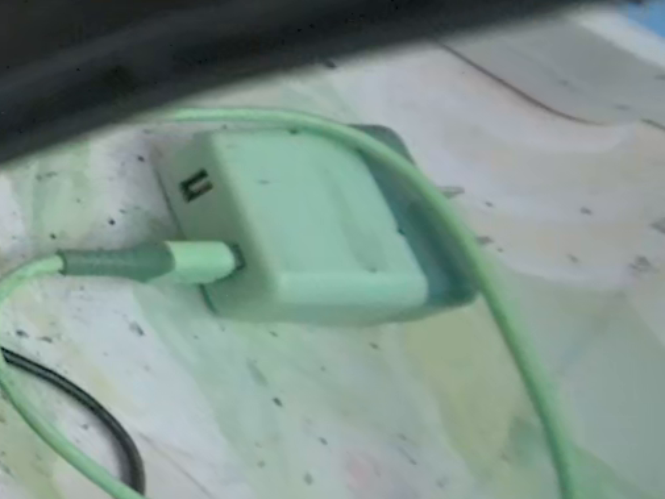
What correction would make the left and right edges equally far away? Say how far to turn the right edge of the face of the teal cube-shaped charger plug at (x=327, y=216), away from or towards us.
turn it 34 deg towards us
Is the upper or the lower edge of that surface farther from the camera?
the upper edge
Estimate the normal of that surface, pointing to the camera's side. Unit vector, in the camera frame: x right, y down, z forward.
(0.53, -0.30, -0.80)
